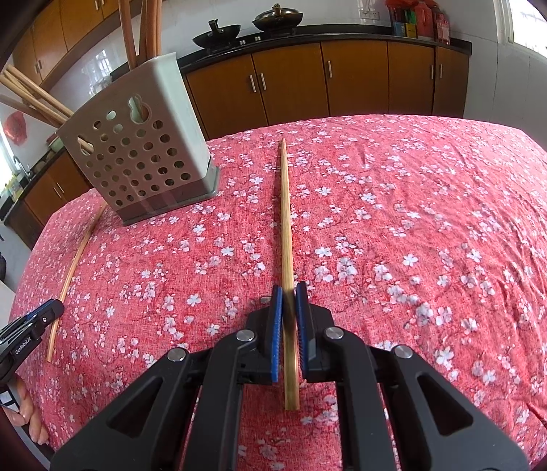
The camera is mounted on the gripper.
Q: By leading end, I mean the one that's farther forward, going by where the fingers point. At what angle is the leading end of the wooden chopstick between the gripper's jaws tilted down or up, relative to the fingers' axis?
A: 36 degrees up.
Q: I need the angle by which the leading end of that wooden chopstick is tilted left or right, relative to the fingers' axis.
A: 2 degrees left.
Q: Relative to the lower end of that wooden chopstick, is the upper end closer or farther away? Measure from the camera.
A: Farther away.
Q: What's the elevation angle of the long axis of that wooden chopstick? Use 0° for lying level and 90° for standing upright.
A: 1 degree.
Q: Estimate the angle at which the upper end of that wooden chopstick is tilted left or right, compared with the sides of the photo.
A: 2 degrees left.
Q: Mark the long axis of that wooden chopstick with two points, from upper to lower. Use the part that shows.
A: (283, 138) and (292, 410)
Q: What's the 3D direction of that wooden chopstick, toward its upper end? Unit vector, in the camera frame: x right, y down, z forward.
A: [0.01, -0.77, 0.63]
